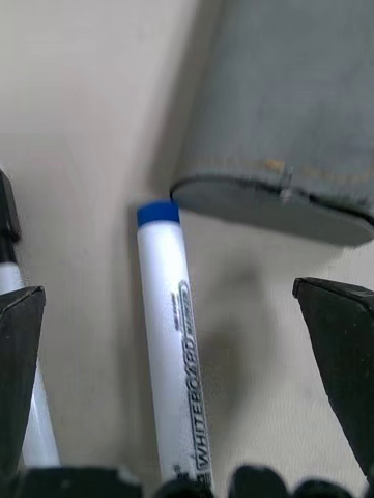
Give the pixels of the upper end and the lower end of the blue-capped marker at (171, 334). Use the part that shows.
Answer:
(156, 203) and (187, 483)
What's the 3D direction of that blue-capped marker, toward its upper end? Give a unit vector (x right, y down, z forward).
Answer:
(-0.12, -0.95, 0.30)
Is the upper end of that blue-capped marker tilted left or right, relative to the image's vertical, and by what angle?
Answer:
6° left
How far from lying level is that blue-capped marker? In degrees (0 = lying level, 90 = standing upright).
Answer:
2°
